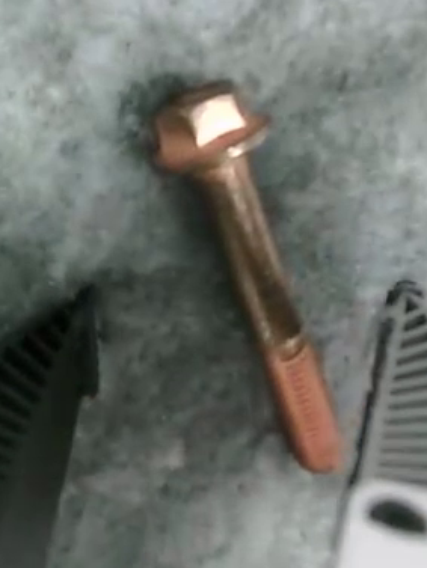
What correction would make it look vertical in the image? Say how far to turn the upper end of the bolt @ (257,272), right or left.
turn it right by 20 degrees

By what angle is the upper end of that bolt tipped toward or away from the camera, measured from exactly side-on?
toward by 29 degrees

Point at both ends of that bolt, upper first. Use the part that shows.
(191,90) and (330,471)

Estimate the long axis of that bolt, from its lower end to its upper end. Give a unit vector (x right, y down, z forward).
[-0.32, -0.84, -0.44]

